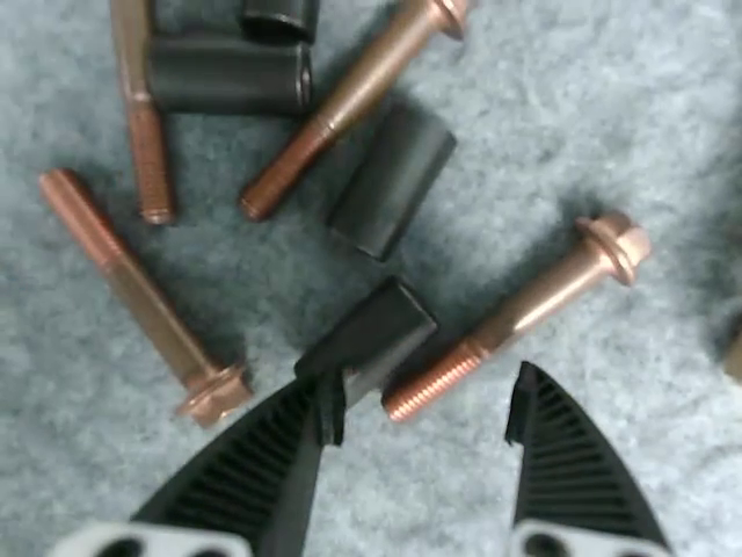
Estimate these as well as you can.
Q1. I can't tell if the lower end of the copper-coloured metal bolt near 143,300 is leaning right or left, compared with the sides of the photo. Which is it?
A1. right

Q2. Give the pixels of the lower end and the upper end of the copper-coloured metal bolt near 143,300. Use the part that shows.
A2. 228,415 and 49,170

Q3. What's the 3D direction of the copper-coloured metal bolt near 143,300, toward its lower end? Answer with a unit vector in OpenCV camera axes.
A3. (0.60, 0.80, -0.06)

